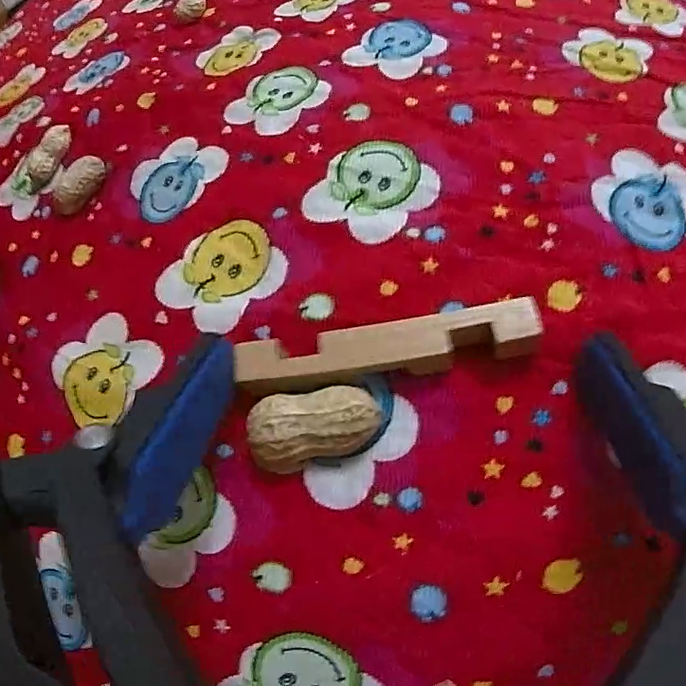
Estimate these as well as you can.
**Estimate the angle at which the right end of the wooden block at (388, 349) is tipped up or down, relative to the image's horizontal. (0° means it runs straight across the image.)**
Up by 13°.

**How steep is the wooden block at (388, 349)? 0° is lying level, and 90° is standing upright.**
1°.

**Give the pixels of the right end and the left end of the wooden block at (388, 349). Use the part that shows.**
(540, 310) and (234, 379)

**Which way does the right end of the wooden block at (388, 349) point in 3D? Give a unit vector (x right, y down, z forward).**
[0.97, -0.21, -0.12]

